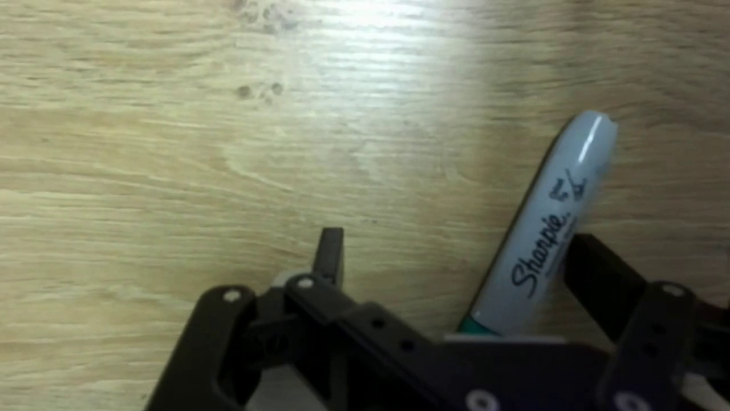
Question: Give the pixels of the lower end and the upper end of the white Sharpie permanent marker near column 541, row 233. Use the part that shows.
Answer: column 487, row 347 and column 599, row 112

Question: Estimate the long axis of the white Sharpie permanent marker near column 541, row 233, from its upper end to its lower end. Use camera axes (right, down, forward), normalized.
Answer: [-0.40, 0.91, 0.08]

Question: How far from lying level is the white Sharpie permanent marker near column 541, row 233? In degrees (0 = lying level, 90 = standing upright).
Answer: 1°

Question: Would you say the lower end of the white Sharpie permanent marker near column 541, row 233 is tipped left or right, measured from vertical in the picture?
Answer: left

